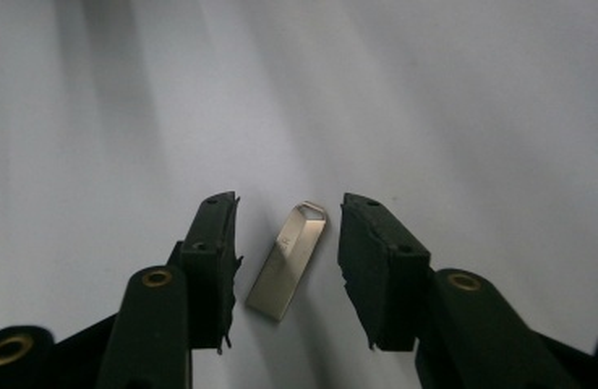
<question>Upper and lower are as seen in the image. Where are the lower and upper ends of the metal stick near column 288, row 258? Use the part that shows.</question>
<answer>column 263, row 314 and column 313, row 203</answer>
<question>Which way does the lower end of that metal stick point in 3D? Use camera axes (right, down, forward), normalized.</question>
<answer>[-0.39, 0.82, -0.43]</answer>
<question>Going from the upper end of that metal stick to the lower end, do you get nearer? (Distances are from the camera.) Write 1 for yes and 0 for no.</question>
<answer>1</answer>
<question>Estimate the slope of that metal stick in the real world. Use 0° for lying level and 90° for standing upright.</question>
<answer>4°.</answer>
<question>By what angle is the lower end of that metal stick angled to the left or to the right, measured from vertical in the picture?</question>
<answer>Left by 24°.</answer>
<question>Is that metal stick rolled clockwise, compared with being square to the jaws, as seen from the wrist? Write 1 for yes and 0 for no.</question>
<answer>1</answer>
